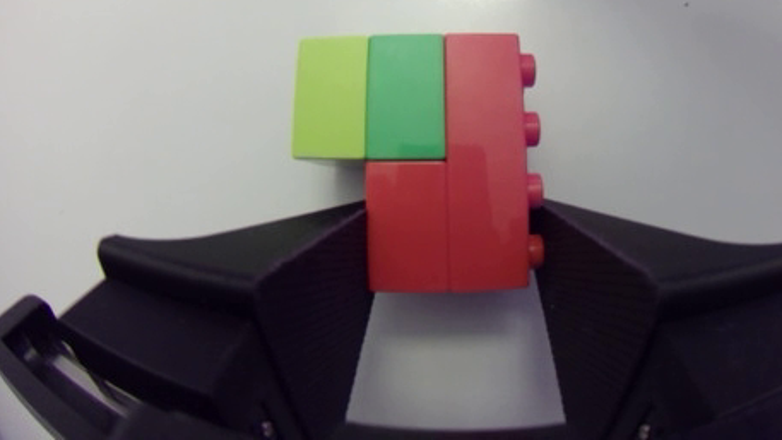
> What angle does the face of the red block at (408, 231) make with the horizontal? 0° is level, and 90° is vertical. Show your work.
Normal (right, down, forward): (-0.16, 0.10, -0.98)
Up: (-0.19, 0.05, -0.98)
Result: 3°
